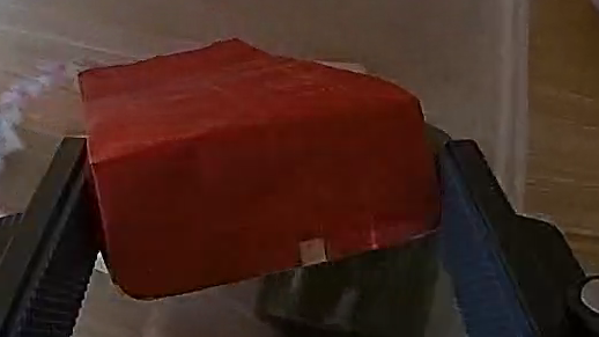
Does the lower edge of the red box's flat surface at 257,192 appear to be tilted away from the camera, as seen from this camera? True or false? true
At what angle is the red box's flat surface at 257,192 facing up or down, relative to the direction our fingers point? up by 21°
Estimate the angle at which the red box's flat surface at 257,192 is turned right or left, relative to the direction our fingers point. right by 8°
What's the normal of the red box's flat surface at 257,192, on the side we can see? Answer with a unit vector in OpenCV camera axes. [0.19, 0.15, -0.97]
